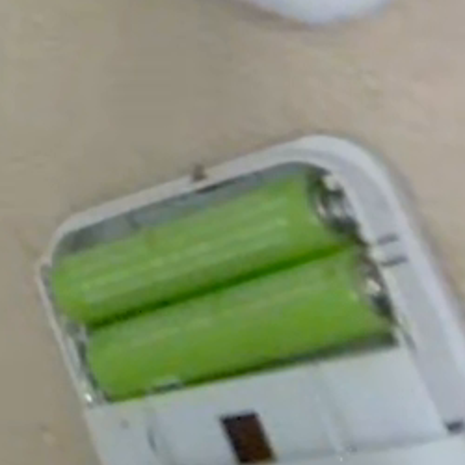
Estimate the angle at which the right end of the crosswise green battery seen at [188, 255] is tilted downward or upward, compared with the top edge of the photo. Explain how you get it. Ends: right [333, 209]; left [53, 298]
Result: Up by 18°
